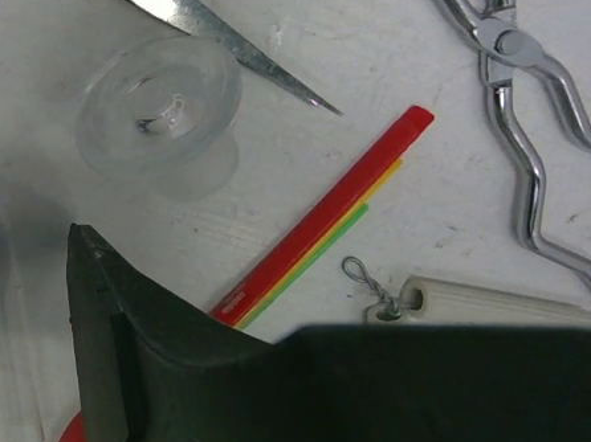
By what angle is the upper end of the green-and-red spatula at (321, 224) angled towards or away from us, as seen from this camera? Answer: towards by 1°
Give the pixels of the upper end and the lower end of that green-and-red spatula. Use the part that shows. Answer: (429, 110) and (223, 326)
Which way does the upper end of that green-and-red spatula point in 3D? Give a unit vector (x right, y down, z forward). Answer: (0.65, -0.76, -0.04)
